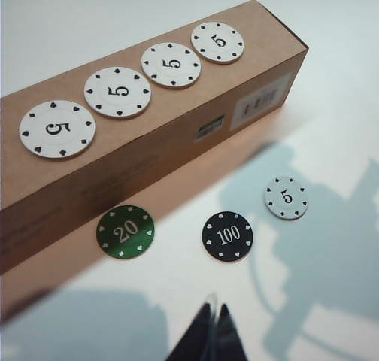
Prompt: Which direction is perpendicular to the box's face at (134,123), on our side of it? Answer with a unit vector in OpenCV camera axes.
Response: (0.12, -0.37, -0.92)

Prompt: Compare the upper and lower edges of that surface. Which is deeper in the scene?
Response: Upper

